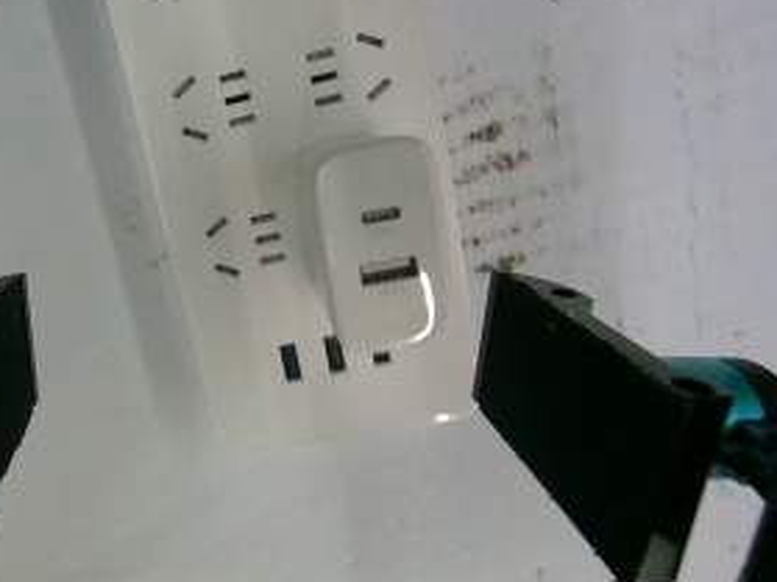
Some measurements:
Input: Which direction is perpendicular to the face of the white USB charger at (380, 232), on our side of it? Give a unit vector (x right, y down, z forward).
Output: x=0.18, y=0.10, z=-0.98
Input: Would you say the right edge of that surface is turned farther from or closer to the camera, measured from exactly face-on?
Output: Farther.
